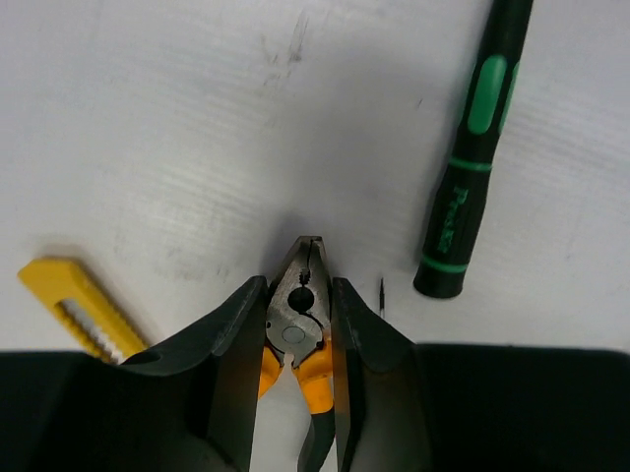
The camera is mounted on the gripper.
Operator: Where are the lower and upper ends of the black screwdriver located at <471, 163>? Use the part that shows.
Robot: <434, 297> and <515, 0>
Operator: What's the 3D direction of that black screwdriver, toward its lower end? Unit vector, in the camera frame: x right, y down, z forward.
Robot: (-0.11, 0.92, 0.38)
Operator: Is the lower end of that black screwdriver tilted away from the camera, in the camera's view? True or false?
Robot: true
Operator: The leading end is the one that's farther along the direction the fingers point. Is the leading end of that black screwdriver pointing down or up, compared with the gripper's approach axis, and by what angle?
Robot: 63° up
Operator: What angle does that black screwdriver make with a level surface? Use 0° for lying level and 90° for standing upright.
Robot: 4°
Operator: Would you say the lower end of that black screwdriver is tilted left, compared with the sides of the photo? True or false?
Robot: true
